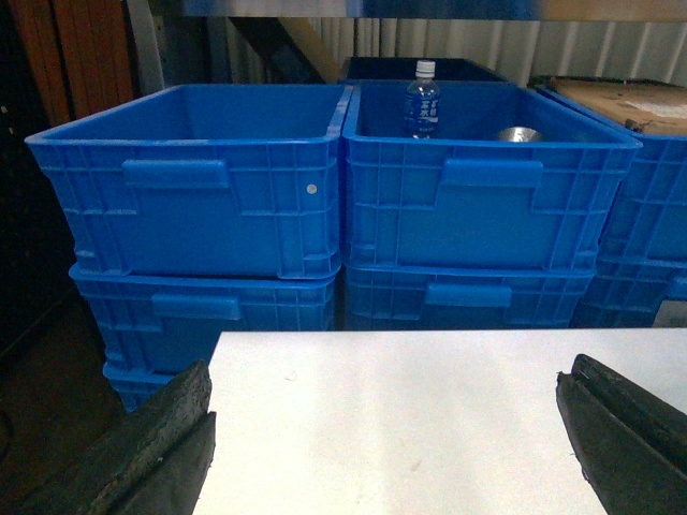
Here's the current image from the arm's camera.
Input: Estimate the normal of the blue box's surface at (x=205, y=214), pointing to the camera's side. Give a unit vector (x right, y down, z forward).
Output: [-0.06, 0.52, -0.85]
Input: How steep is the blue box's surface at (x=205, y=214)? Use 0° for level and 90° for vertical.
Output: 88 deg
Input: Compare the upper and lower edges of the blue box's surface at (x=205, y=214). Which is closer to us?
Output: upper
